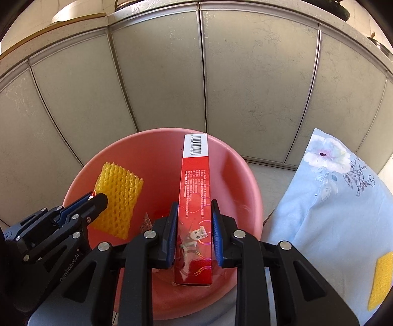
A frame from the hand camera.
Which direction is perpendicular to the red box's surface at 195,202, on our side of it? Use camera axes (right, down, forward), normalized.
[-0.09, -0.66, -0.74]
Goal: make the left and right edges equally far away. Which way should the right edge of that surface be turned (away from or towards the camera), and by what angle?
Turn it 6° away from the camera
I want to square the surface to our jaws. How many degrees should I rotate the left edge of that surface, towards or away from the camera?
Turn it 6° towards the camera
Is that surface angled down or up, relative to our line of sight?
Up
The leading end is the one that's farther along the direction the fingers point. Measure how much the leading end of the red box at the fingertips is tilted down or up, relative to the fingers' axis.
34° up
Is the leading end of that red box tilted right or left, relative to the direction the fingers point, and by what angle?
1° right
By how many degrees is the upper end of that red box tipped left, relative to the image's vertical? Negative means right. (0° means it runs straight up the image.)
-1
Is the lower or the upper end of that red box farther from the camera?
Upper
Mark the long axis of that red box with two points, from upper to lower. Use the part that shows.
195,133 and 194,285
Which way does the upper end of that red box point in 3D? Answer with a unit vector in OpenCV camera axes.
[0.00, -0.74, 0.67]
